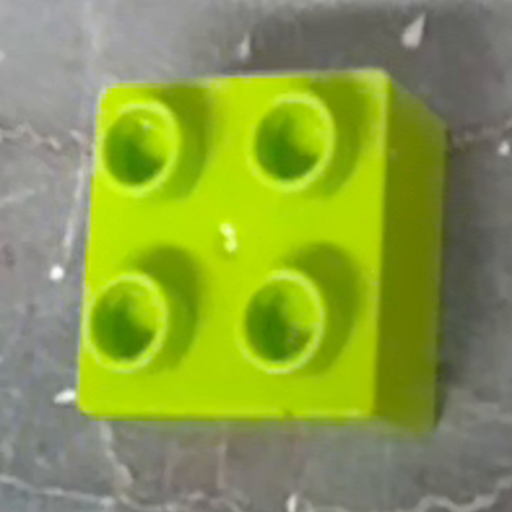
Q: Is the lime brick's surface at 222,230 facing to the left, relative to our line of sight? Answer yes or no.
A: Yes
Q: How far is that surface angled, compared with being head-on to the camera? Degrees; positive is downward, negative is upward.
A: -11
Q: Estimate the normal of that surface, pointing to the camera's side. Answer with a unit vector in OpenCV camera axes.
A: [-0.32, -0.16, -0.93]
